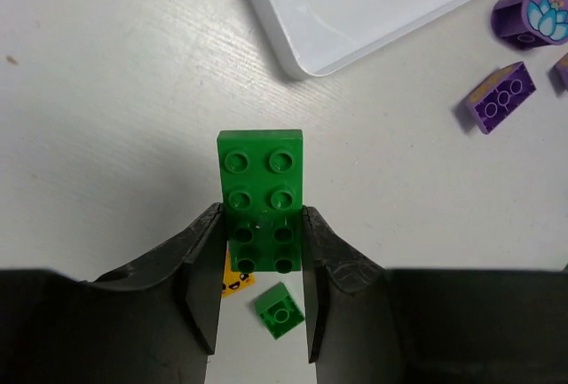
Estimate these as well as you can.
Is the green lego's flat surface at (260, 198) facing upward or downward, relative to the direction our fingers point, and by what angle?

up by 25 deg

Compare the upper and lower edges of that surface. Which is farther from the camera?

lower

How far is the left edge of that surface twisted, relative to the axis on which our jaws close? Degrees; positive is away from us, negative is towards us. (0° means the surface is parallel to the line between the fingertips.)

-1

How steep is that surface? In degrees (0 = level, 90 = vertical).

19 deg

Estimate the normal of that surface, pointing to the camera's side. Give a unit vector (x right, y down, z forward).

x=0.02, y=0.47, z=-0.88

